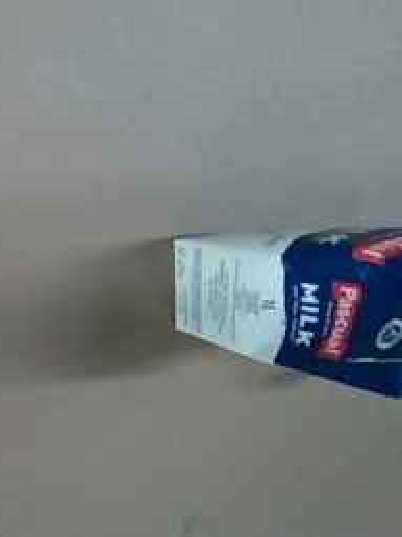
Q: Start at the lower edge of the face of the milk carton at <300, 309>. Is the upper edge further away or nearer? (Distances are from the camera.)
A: nearer
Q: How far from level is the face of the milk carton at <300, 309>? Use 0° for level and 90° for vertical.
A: 84°
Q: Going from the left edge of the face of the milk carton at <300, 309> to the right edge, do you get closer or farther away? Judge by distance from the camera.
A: closer
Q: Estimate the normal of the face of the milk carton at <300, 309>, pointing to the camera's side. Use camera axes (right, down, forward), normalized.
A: x=-0.80, y=0.08, z=-0.60
